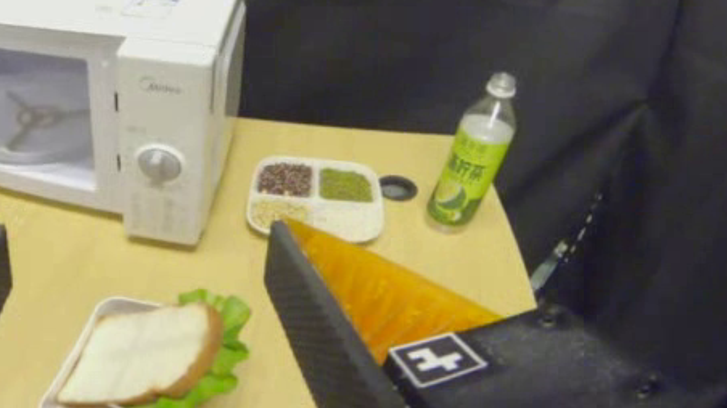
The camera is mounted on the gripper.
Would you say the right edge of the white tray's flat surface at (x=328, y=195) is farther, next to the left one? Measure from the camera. Yes.
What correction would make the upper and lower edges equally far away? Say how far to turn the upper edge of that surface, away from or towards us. Turn it 48 degrees towards us.
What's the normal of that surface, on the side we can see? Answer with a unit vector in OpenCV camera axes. (0.19, -0.73, -0.66)
